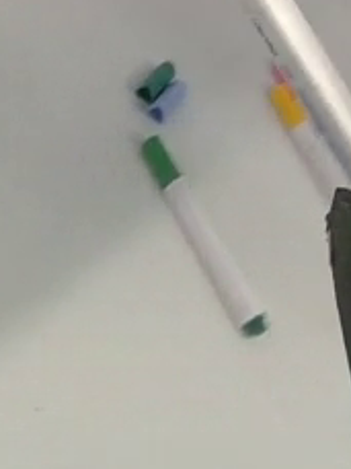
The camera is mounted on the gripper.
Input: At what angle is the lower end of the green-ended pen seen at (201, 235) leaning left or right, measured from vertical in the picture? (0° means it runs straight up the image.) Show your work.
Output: Ends: lower (259, 335); upper (145, 140)
Result: 30° right.
